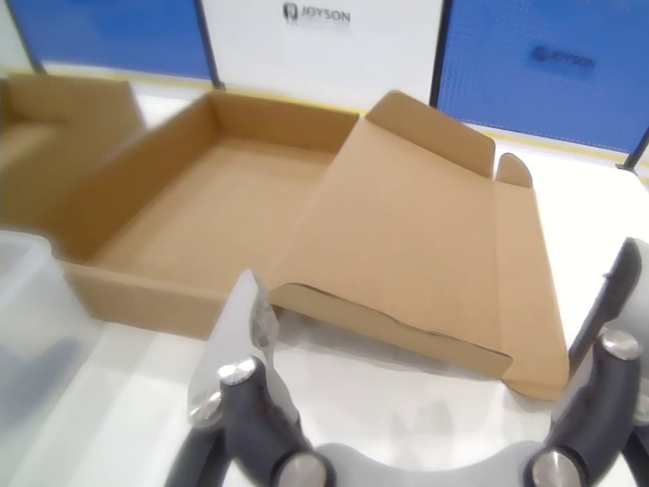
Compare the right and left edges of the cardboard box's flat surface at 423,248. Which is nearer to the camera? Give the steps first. Normal (right, down, forward): [0.18, -0.64, -0.75]
Result: left
